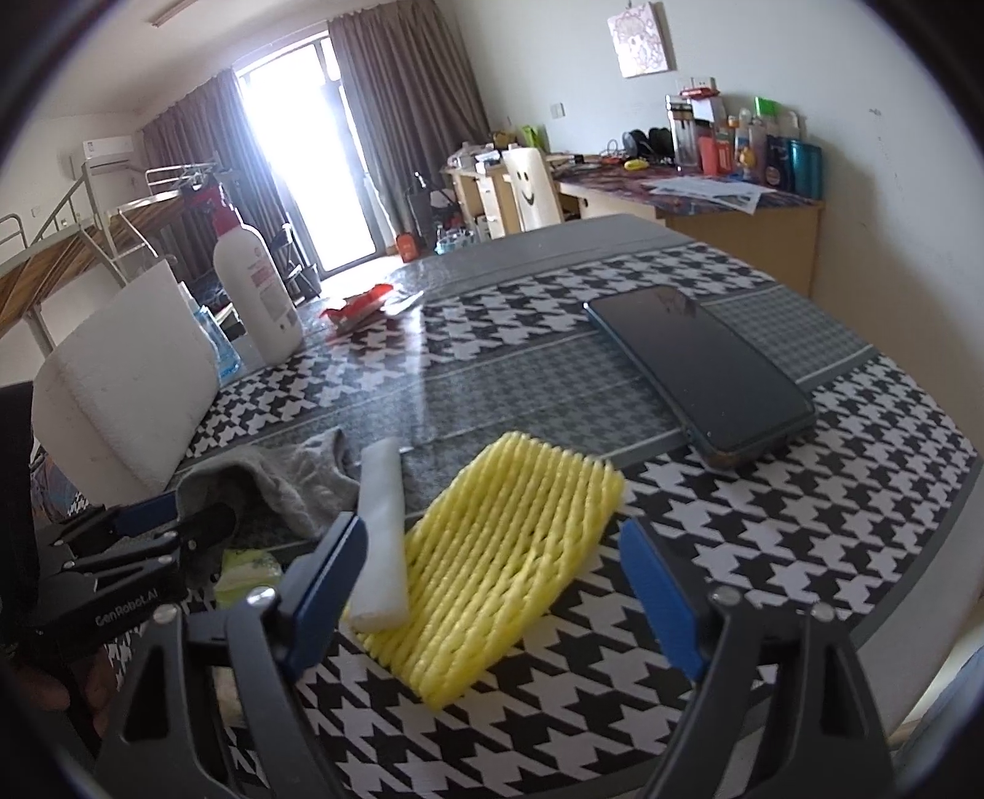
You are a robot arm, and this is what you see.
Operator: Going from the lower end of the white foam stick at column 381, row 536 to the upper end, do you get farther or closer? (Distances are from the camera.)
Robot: farther
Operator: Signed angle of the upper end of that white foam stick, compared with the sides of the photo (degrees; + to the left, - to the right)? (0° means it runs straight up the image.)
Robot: 0
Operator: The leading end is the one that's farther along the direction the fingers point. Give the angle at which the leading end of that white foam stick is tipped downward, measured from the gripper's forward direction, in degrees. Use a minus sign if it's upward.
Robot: -13
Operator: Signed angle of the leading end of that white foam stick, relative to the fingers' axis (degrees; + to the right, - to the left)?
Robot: -13
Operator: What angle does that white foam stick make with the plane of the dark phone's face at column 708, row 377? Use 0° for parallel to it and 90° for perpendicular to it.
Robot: 11°
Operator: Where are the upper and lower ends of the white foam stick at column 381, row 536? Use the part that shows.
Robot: column 383, row 438 and column 384, row 633
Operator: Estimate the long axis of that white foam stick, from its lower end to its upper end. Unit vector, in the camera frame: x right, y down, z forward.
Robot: (-0.22, -0.40, 0.89)
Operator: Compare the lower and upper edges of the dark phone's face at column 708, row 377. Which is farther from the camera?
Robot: upper
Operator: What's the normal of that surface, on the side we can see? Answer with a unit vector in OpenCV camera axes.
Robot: (-0.22, -0.76, -0.62)
